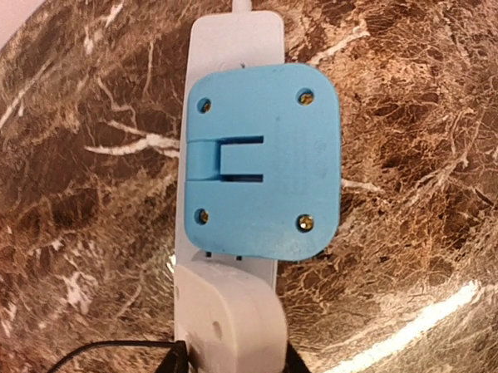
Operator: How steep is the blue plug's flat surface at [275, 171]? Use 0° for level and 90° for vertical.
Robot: 16°.
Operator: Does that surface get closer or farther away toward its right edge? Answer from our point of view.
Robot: Closer.
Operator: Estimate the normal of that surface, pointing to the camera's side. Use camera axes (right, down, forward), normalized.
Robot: [-0.39, -0.02, -0.92]
